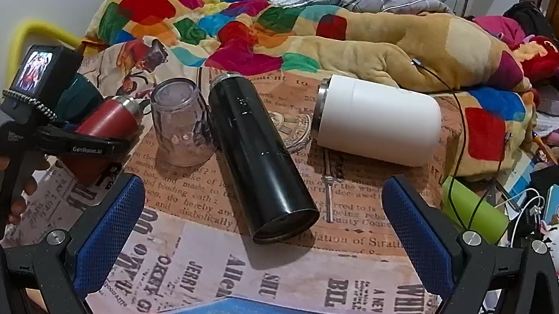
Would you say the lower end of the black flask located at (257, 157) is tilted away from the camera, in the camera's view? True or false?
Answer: False.
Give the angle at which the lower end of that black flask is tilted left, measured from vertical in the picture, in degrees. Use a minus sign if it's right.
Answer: -24
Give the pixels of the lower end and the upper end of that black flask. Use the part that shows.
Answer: (293, 237) and (222, 76)
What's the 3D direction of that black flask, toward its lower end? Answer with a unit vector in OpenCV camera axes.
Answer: [0.38, 0.75, -0.55]
